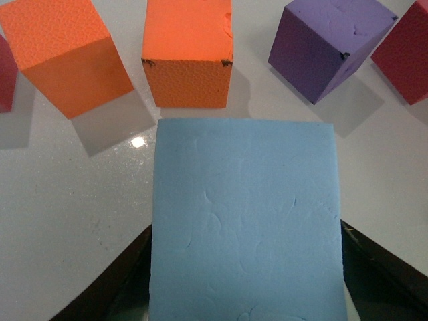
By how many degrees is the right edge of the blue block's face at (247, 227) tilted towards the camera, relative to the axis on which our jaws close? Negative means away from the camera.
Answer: -1
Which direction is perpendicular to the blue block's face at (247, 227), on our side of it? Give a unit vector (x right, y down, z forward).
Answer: x=0.03, y=-0.32, z=-0.95
